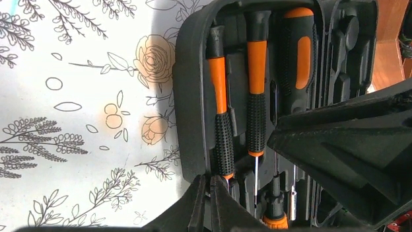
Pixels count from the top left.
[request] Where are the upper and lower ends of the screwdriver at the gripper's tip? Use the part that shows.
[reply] <214, 26> and <228, 186>
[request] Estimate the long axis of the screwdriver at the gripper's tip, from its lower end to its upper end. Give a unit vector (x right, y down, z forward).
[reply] x=-0.10, y=-0.96, z=-0.24
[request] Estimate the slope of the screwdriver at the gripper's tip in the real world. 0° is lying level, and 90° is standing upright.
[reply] 1 deg
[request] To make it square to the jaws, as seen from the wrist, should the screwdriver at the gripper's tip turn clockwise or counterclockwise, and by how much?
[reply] Turn it clockwise by 7 deg
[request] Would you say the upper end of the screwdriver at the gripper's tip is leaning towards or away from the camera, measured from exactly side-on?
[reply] Towards
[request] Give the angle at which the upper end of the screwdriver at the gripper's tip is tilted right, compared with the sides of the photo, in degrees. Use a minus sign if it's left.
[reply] -5
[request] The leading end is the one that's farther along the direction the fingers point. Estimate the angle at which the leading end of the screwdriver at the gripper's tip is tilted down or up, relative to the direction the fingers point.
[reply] Up by 61 deg
